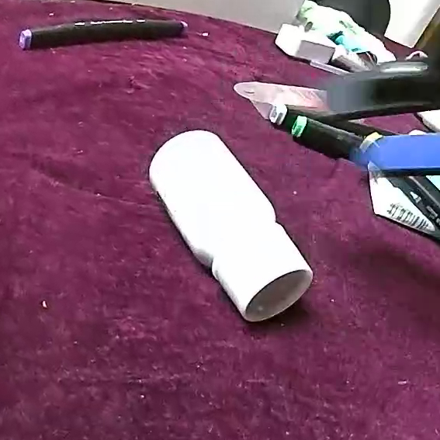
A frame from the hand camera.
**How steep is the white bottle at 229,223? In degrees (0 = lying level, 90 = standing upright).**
6°

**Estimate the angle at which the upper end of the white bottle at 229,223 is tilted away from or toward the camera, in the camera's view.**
33° away from the camera

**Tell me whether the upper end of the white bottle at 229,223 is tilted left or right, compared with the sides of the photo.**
left

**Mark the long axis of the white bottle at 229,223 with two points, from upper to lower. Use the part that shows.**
173,137 and 286,309

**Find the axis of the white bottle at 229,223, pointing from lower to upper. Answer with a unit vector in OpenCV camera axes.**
[-0.46, -0.71, 0.53]

